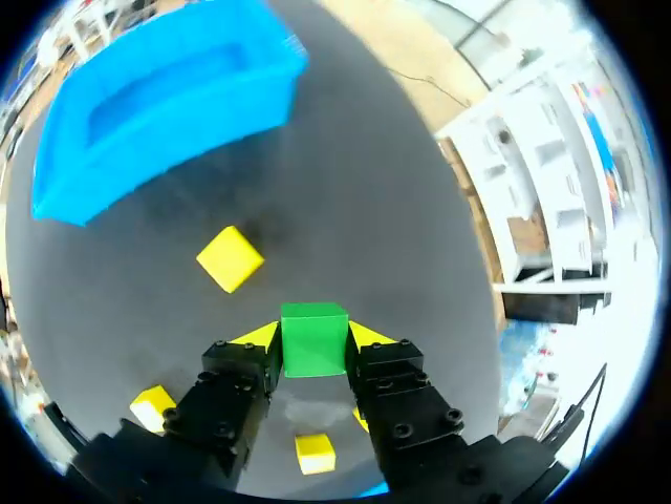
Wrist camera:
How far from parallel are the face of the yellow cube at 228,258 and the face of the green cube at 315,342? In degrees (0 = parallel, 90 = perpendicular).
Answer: 7°.
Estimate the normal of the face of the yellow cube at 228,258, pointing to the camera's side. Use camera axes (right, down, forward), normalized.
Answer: [0.29, -0.05, -0.96]
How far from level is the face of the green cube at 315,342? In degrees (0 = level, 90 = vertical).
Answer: 6°.
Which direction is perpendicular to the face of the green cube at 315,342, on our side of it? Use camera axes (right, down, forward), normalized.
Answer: [0.19, 0.03, -0.98]
